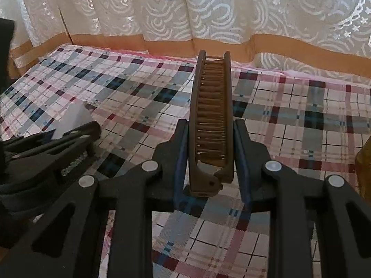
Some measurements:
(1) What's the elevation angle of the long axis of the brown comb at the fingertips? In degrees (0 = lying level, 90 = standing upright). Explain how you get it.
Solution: Ends: upper 212,50; lower 210,197
Axis, lower to upper (right, down, forward): (0.08, -0.92, 0.38)
Up: (-0.16, -0.60, -0.79)
Result: 14 degrees
